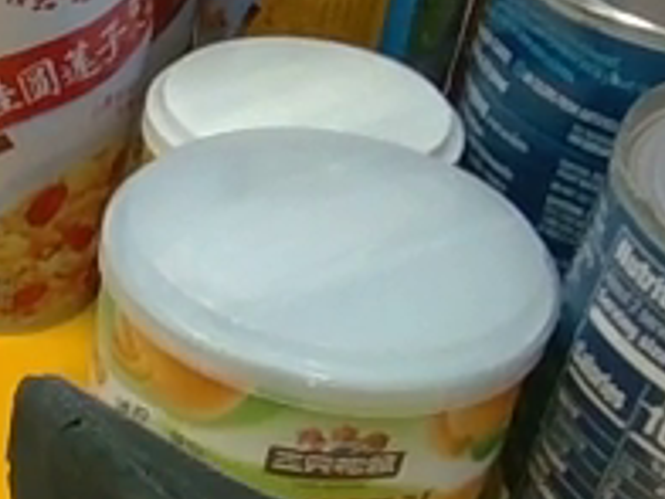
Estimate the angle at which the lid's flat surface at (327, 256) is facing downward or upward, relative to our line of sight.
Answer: 52° upward
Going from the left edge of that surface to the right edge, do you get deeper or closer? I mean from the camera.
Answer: deeper
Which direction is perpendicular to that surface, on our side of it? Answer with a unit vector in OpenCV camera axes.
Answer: x=0.17, y=-0.78, z=-0.60
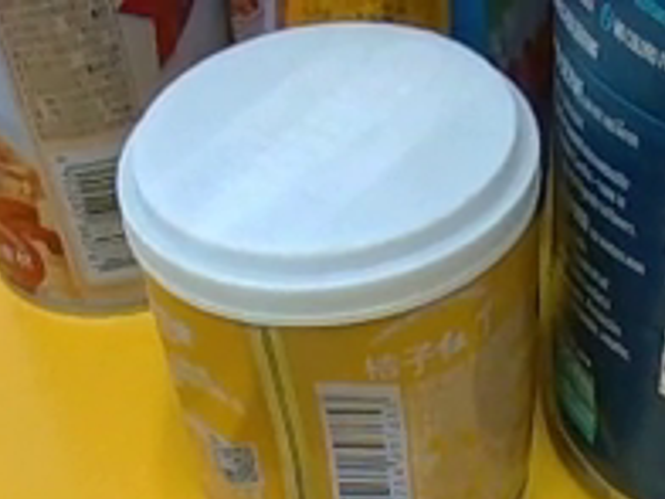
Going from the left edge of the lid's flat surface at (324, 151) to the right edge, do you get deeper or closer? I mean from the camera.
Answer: closer
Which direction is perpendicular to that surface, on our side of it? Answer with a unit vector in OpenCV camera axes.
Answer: x=-0.12, y=-0.79, z=-0.61
